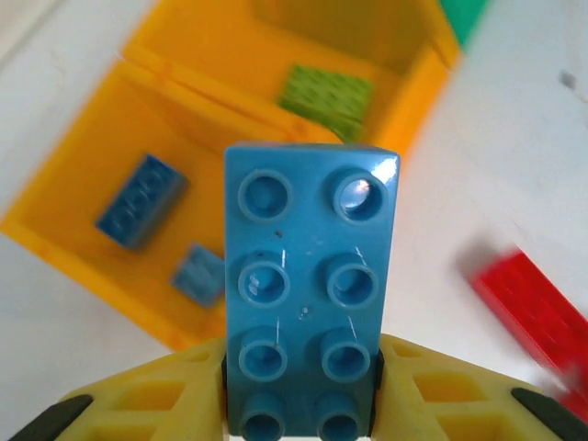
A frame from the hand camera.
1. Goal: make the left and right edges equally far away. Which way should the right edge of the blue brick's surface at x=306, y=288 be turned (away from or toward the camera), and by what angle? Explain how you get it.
Normal (right, down, forward): x=0.03, y=0.20, z=-0.98
Result: turn it 4° toward the camera
